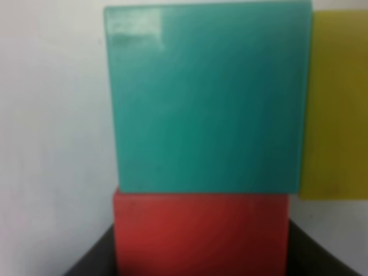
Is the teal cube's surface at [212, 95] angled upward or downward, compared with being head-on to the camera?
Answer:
Down
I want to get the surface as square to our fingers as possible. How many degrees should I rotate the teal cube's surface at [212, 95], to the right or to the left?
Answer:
Turn it right by 1°
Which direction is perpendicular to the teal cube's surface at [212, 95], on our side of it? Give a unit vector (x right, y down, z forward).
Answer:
x=0.01, y=0.31, z=-0.95
